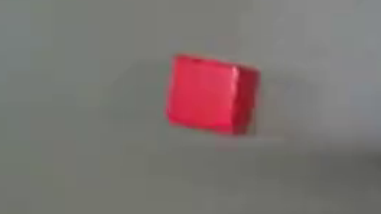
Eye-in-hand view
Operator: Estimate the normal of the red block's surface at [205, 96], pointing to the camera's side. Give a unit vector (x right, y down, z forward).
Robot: [-0.40, 0.02, -0.92]
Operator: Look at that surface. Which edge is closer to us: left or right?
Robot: the right edge
